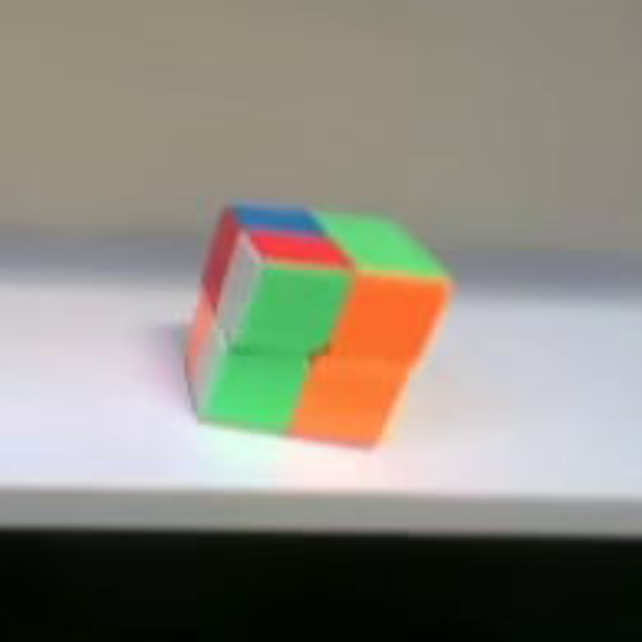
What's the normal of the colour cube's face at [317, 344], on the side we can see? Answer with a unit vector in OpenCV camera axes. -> x=0.22, y=0.42, z=-0.88
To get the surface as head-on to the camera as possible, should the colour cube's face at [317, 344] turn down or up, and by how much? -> Turn it up by 26°
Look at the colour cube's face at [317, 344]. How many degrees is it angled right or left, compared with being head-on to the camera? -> Right by 14°
